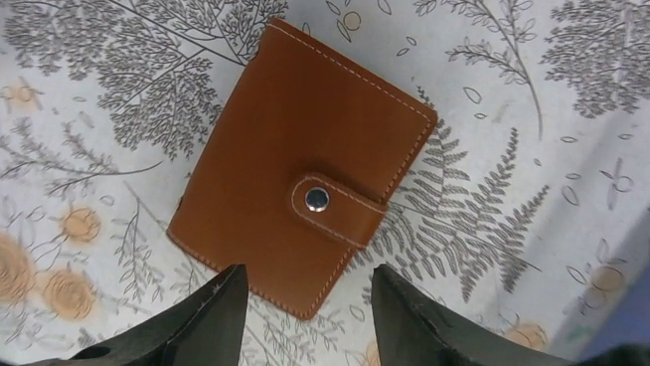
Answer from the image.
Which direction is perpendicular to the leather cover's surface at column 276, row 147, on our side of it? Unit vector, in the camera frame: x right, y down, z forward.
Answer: (-0.06, 0.12, -0.99)
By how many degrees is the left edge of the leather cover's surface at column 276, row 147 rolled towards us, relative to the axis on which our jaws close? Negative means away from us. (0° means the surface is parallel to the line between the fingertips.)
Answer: -5
